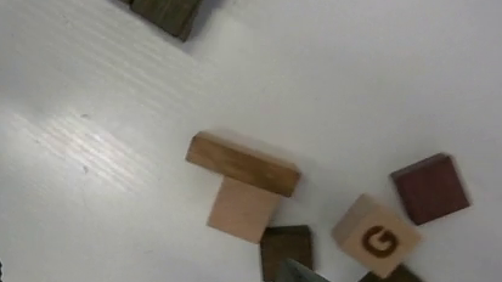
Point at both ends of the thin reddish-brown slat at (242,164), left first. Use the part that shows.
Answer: (189,145) and (297,184)
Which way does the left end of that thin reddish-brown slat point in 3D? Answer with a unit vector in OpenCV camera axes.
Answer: x=-0.94, y=-0.34, z=0.04
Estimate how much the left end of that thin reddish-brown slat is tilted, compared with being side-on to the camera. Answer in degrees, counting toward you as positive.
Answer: -2
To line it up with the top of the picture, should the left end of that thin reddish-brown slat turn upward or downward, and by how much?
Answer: turn it 20 degrees downward
